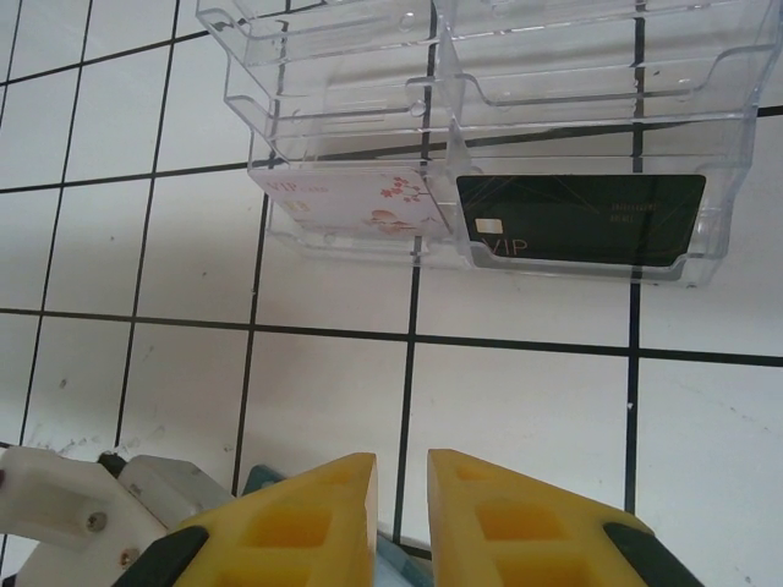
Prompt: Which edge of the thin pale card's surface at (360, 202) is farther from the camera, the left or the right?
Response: the left edge

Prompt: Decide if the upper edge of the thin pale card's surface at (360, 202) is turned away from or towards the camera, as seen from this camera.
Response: towards

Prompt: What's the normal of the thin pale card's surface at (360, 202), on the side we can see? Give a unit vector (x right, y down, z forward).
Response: x=-0.23, y=0.93, z=-0.30

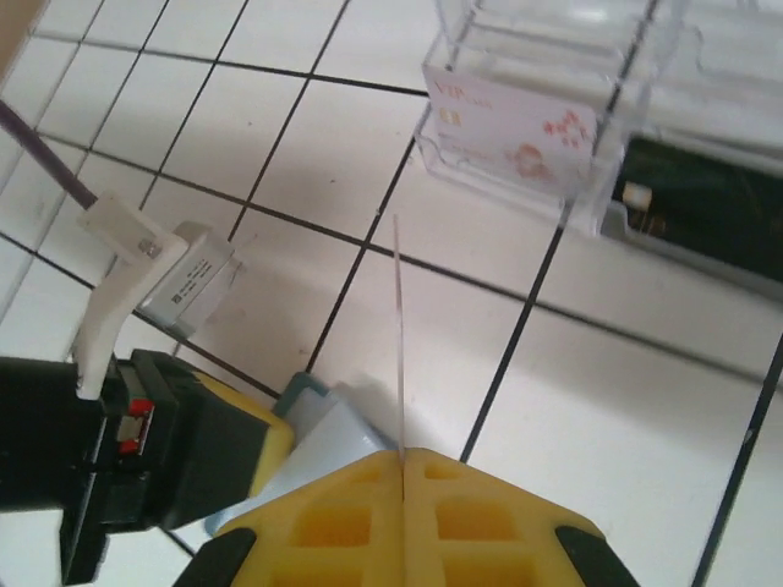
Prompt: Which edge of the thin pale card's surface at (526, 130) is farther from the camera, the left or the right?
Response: the left edge

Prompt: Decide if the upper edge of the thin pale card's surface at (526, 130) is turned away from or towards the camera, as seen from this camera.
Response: towards

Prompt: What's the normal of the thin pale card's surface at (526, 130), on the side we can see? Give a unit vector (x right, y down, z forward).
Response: x=-0.58, y=0.77, z=-0.26

